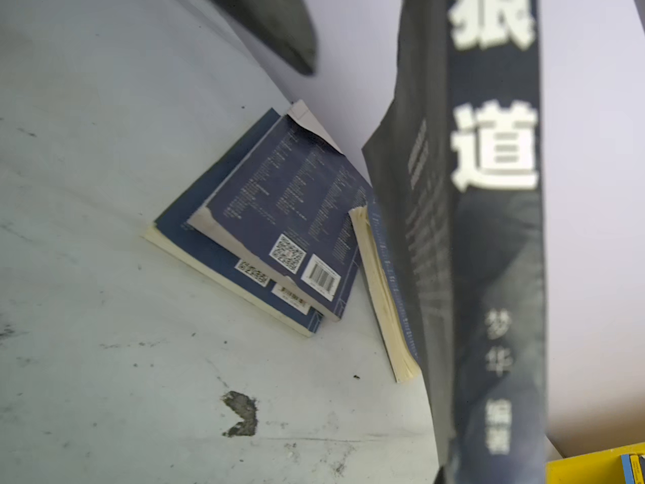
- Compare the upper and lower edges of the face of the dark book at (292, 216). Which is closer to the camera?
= The lower edge
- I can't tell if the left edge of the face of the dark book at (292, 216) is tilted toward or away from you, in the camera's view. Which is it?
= Toward me
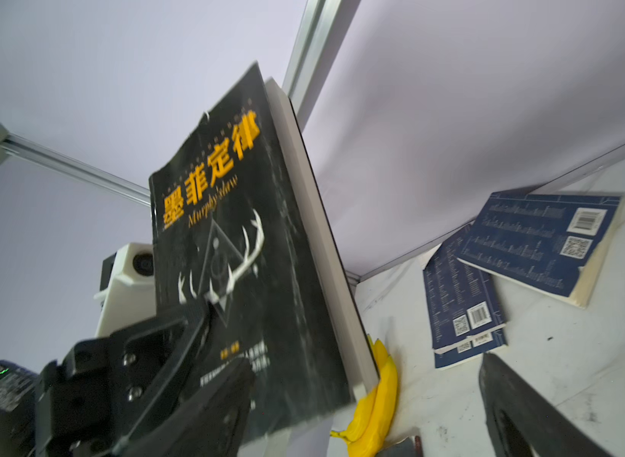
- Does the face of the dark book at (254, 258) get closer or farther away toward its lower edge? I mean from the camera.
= Closer
